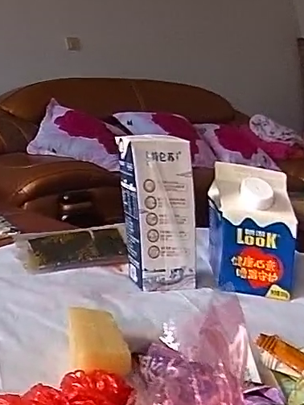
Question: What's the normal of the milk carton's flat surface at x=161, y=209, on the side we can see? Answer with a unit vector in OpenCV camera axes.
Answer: [0.35, 0.18, -0.92]

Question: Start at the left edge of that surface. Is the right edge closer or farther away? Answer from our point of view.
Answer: farther away

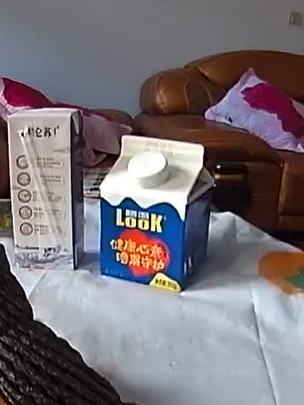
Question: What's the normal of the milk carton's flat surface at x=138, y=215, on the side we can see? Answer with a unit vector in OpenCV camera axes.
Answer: [-0.39, 0.24, -0.89]

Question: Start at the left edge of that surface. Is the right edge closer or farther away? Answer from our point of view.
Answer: closer

